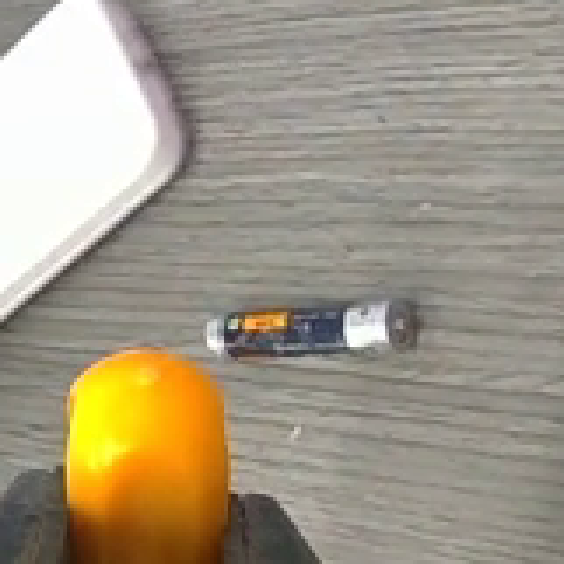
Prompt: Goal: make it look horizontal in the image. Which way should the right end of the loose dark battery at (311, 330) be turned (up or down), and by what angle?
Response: Turn it 4° down.

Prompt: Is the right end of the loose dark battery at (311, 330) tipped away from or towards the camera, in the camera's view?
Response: Towards the camera.

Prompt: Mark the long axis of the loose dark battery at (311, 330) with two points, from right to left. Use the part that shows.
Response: (419, 322) and (204, 337)

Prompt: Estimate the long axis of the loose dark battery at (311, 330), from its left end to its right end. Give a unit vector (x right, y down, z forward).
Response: [0.82, -0.08, -0.57]

